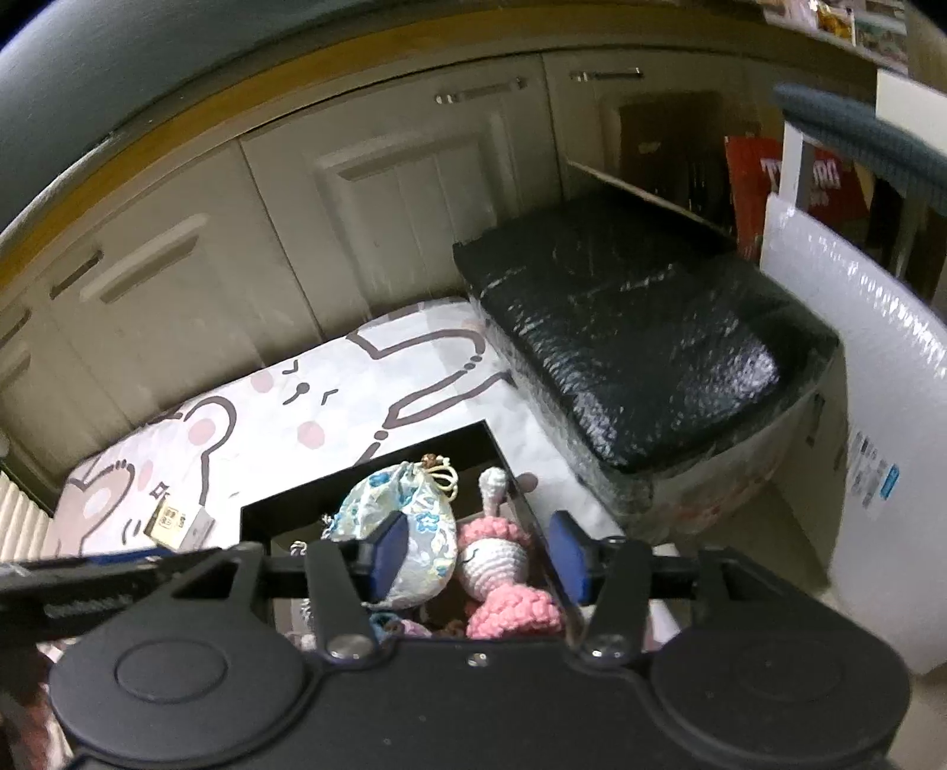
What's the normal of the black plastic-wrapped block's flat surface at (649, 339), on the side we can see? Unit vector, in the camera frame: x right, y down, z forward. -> [-0.27, -0.64, -0.72]
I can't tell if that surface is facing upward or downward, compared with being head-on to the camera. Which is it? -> up
